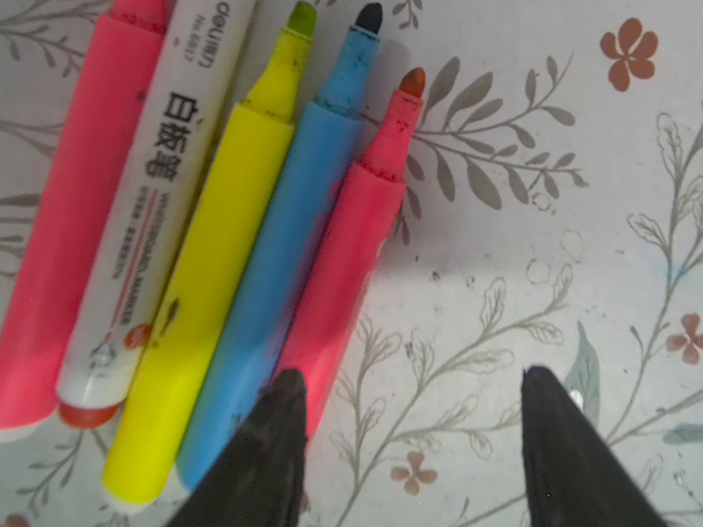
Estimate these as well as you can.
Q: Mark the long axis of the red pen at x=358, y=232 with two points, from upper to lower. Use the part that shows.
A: x=418, y=67 and x=285, y=429
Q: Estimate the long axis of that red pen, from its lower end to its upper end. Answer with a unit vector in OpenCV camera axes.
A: (0.35, -0.90, -0.27)
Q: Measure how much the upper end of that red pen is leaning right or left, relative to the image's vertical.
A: 20 deg right
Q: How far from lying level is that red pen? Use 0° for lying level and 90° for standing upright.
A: 6 deg
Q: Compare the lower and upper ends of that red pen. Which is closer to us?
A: Upper
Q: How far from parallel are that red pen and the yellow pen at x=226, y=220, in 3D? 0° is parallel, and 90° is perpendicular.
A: 4 deg
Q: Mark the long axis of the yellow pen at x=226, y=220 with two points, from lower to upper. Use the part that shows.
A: x=120, y=505 and x=307, y=3
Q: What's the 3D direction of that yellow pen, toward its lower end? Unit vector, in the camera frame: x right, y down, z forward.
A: (-0.35, 0.87, 0.34)
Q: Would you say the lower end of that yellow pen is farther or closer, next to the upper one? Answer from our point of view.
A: Farther
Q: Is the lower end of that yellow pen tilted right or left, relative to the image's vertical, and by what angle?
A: 20 deg left
